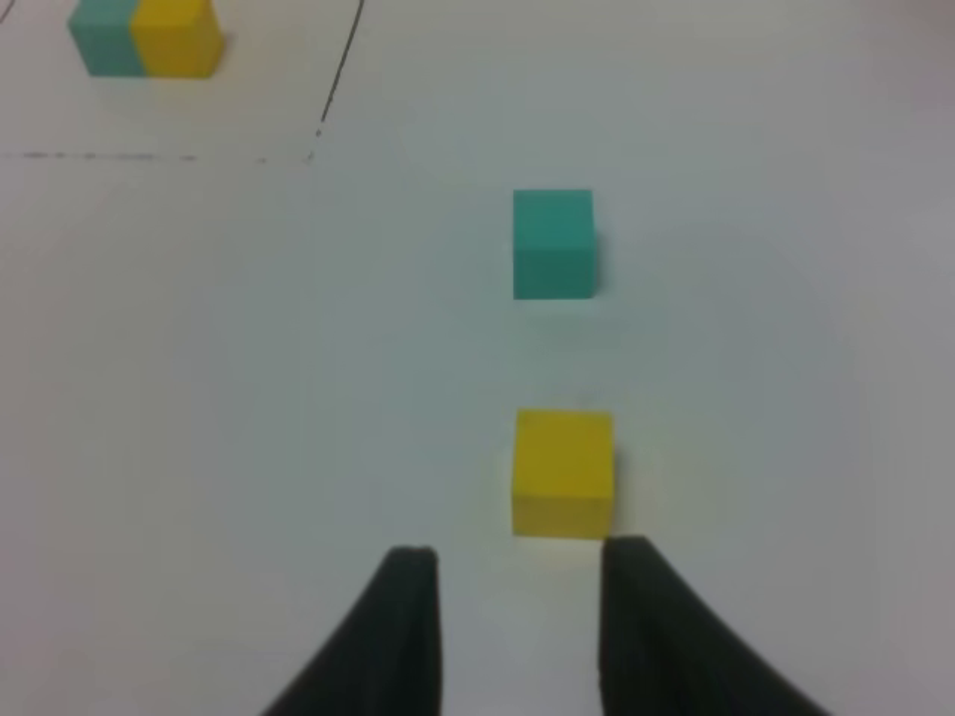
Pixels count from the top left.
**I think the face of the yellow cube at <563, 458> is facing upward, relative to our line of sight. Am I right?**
yes

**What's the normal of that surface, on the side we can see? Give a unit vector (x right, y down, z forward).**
x=-0.05, y=-0.59, z=-0.80

